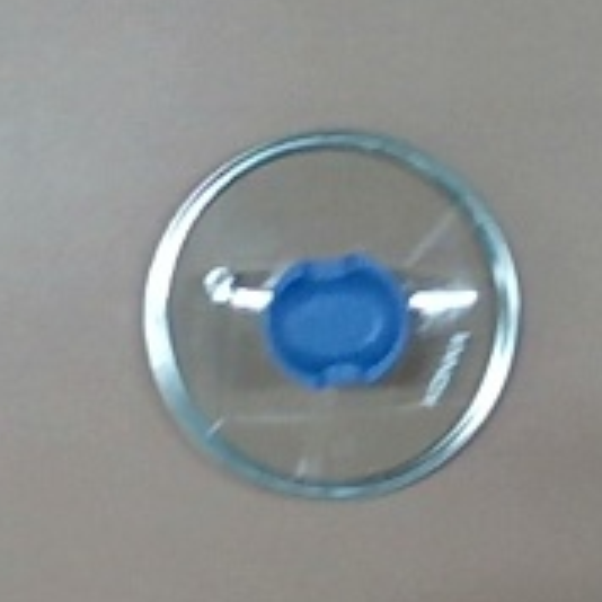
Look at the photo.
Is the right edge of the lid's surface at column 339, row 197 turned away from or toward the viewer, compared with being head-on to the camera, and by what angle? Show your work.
Normal (right, down, forward): x=0.00, y=0.02, z=-1.00
Result: Away by 2 degrees
